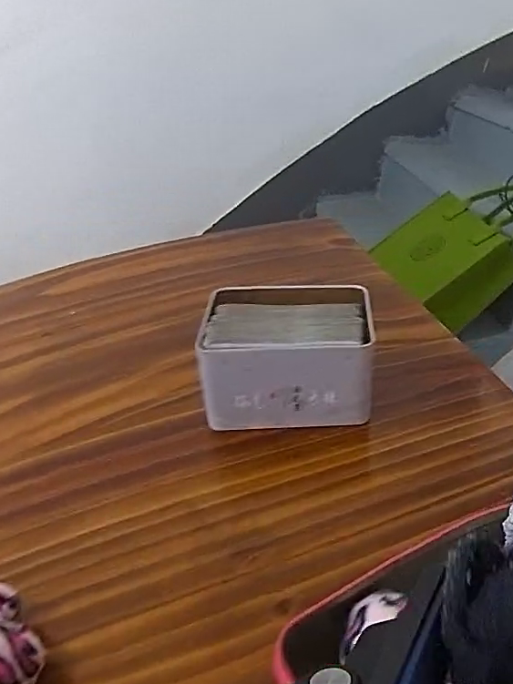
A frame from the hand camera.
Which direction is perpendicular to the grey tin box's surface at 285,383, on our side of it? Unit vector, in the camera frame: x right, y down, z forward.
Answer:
x=-0.09, y=0.51, z=-0.86
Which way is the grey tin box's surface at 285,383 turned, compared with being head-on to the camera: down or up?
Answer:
Down.
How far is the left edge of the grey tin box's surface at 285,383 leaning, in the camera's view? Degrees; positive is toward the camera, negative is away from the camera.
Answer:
-2
